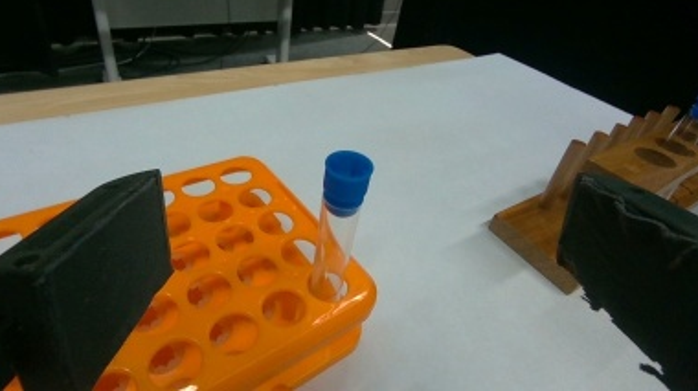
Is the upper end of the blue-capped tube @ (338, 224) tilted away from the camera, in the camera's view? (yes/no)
no
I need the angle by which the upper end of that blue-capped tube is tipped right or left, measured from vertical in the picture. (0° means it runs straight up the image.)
right by 11°
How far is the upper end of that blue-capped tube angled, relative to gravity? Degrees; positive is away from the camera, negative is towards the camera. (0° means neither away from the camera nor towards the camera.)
-3
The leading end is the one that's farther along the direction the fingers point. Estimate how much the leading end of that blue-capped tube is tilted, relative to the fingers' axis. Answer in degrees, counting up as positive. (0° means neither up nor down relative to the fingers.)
-68
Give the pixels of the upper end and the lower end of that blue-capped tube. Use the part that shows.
(352, 151) and (323, 299)
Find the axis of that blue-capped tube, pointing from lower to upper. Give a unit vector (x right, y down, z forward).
(0.15, -0.73, -0.66)
